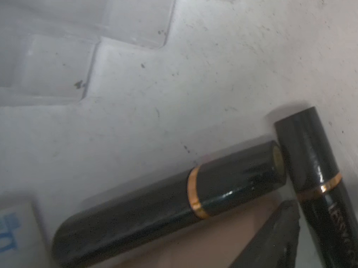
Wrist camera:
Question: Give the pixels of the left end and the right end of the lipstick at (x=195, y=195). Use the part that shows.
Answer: (x=52, y=255) and (x=283, y=159)

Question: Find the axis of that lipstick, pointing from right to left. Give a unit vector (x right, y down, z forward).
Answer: (-0.82, 0.28, 0.50)

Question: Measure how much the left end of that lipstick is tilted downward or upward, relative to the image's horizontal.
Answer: Down by 23 degrees

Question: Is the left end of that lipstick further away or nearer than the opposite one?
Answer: Further away

